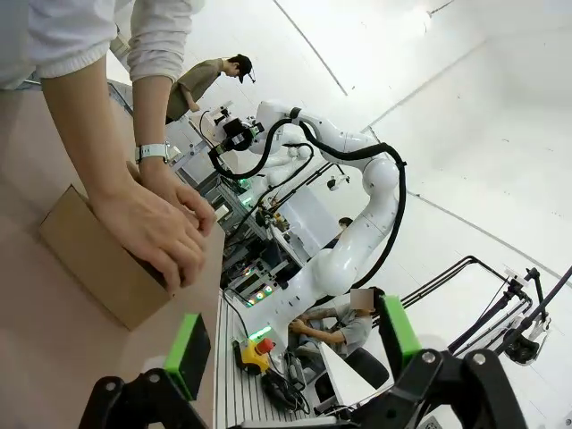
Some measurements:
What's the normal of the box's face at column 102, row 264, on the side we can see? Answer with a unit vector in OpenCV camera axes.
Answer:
[0.20, 0.33, -0.92]
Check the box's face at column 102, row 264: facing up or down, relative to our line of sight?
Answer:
Down.
